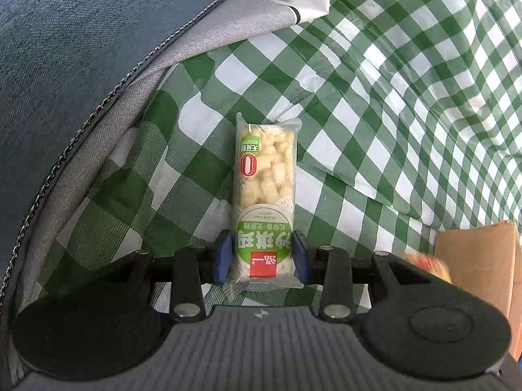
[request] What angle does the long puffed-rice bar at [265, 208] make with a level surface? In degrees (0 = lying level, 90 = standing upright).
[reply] 4°
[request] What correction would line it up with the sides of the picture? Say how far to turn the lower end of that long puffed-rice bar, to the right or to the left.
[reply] turn it to the right by 2°
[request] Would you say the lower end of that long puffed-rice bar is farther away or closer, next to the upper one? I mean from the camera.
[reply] closer
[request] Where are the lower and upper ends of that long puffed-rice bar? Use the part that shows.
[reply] [261, 301] and [268, 114]
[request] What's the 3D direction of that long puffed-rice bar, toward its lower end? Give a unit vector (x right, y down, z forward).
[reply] (-0.04, 0.97, -0.24)
